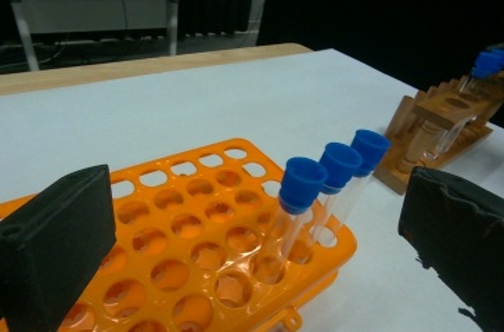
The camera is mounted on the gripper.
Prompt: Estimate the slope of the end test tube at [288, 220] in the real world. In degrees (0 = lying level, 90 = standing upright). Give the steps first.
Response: Ends: upper [313, 160]; lower [262, 282]
Axis, lower to upper (right, down, forward): (0.17, -0.73, -0.67)
Up: (0.20, -0.76, -0.62)
Result: 87 degrees

